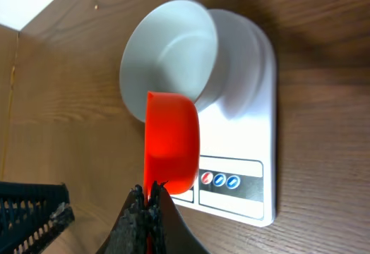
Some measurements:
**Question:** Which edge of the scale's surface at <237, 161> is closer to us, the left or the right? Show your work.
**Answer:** Normal (right, down, forward): (-0.56, 0.04, -0.83)
Result: right

